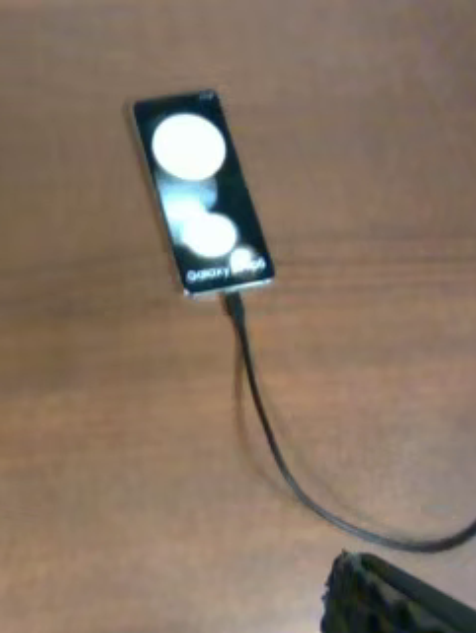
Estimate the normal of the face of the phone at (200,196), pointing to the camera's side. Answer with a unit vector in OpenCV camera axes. (0.31, -0.33, -0.89)
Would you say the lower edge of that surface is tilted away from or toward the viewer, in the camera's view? Toward
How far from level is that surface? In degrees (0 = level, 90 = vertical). 0°
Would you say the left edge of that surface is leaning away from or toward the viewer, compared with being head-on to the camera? Toward
